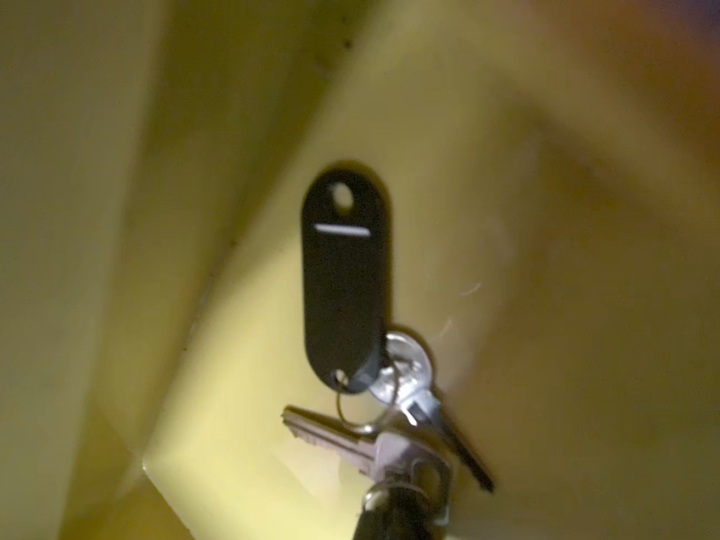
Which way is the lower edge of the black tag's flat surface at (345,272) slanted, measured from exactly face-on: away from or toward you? Away
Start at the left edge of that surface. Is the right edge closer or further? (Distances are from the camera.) Closer
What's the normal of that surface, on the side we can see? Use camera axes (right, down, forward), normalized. x=-0.48, y=0.19, z=-0.86
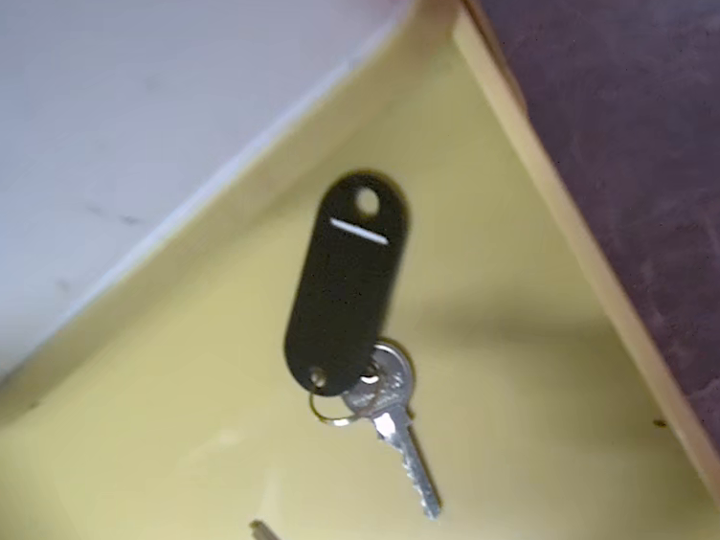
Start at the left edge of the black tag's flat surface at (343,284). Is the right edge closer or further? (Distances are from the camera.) Closer
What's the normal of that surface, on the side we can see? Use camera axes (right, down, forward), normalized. x=-0.32, y=-0.03, z=-0.95
